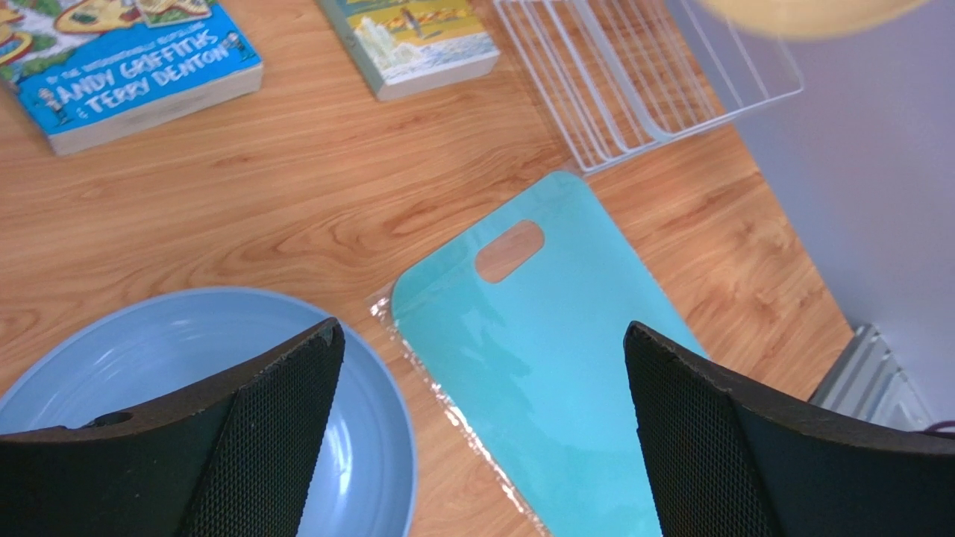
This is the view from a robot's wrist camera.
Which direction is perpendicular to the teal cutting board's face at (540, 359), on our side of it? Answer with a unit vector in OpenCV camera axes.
(0.46, -0.31, -0.83)
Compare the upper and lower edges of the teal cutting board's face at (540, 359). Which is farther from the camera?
The upper edge.
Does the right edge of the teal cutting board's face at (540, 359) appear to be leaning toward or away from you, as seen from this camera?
Away from me.
